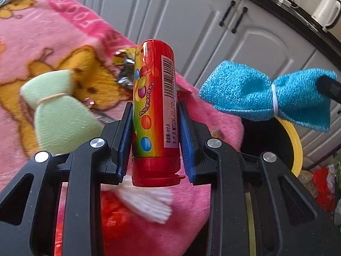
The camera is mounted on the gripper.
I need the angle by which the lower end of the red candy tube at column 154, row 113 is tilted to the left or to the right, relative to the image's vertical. 1° right
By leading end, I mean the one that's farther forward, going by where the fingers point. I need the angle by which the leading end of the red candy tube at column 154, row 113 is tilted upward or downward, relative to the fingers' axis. 49° up
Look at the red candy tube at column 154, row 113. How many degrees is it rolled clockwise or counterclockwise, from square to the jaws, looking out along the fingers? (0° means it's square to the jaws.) 2° CCW
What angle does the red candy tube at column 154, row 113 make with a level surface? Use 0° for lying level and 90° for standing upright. 22°
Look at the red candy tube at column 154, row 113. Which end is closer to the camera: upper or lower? lower
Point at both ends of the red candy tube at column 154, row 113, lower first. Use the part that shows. column 156, row 187 and column 153, row 39
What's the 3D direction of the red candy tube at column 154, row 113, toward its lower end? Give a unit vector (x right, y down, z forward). [0.05, 0.99, -0.11]
